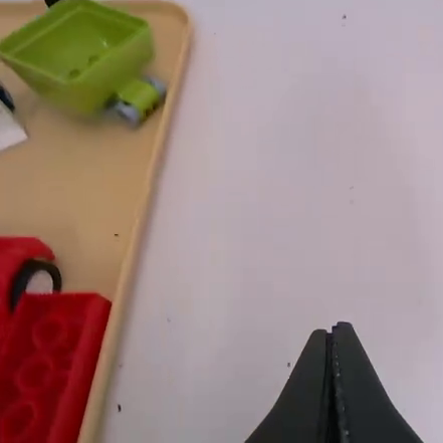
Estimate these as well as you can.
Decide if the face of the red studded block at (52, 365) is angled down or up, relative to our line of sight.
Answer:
Up
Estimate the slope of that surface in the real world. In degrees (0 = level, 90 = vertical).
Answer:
8°
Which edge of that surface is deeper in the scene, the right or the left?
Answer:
Left
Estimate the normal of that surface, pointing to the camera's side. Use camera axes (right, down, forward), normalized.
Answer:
x=-0.09, y=-0.49, z=-0.87
